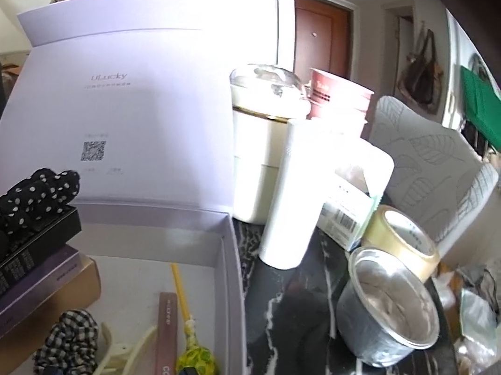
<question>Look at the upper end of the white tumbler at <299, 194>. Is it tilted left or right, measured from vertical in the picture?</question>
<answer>Right</answer>
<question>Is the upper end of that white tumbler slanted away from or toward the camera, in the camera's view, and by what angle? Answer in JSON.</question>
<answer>{"direction": "toward", "degrees": 26}</answer>
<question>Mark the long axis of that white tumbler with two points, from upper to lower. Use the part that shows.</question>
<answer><314, 119> and <276, 268></answer>
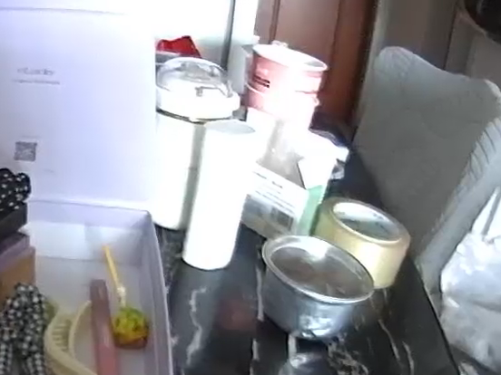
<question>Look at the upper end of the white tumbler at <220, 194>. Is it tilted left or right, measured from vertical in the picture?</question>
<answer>Right</answer>
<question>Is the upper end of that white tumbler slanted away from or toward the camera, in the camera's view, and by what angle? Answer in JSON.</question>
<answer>{"direction": "toward", "degrees": 24}</answer>
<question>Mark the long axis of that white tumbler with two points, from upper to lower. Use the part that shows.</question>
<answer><234, 119> and <203, 269></answer>
